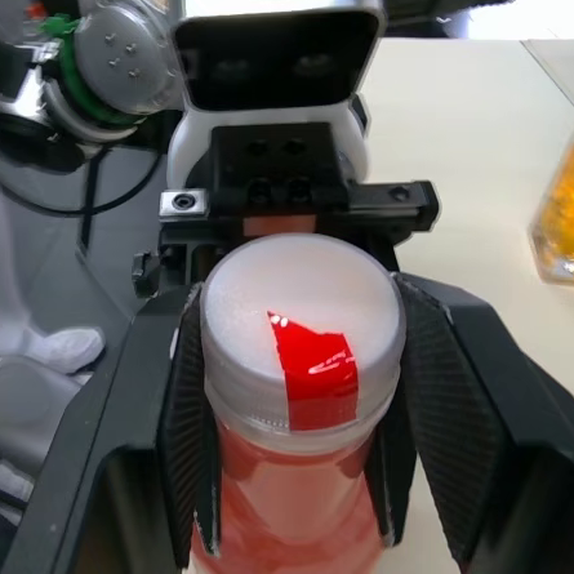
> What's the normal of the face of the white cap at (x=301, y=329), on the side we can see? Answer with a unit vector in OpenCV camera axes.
(0.05, -0.71, -0.70)
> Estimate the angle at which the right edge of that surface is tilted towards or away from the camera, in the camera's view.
5° away from the camera
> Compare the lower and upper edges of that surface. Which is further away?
the upper edge
